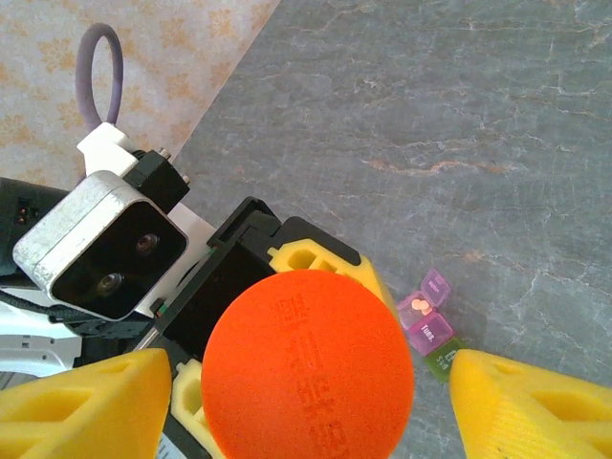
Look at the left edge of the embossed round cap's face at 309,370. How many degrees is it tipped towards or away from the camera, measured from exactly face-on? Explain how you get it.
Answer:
Normal (right, down, forward): x=-0.05, y=-0.39, z=-0.92
Result: 2° away
